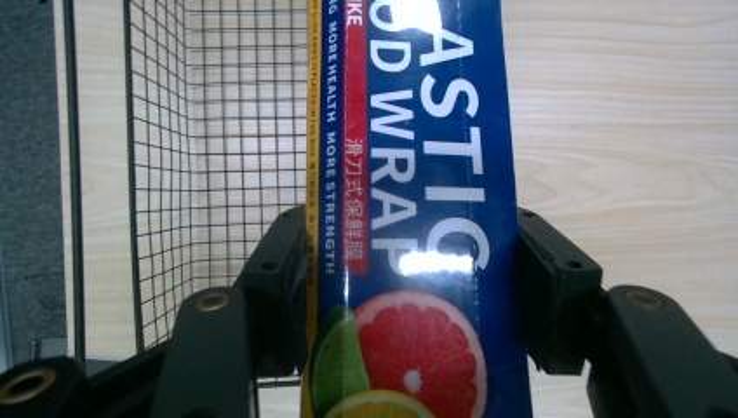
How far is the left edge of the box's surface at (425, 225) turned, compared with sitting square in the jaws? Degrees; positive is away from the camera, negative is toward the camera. -8
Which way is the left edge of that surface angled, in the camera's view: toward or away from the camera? toward
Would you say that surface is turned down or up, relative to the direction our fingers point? up
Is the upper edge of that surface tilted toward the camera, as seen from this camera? no
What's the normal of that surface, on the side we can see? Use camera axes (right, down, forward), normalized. x=0.14, y=-0.20, z=-0.97
